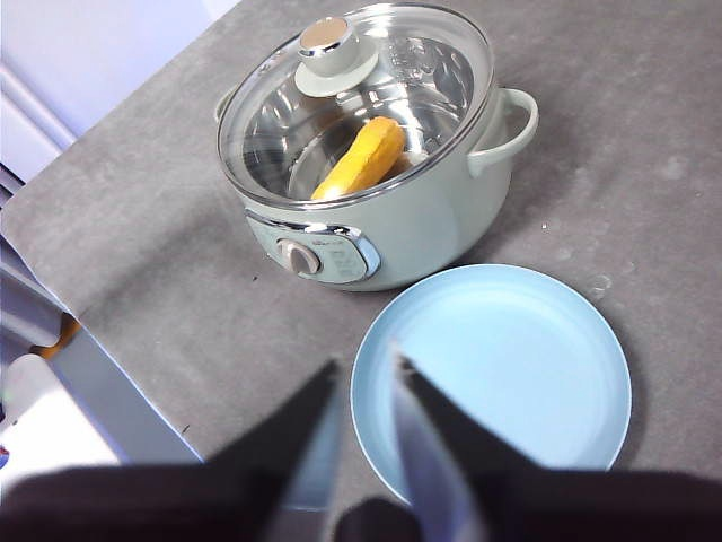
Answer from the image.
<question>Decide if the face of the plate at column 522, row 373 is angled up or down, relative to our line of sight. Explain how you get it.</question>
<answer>Normal (right, down, forward): x=-0.32, y=-0.53, z=-0.79
Result: up</answer>
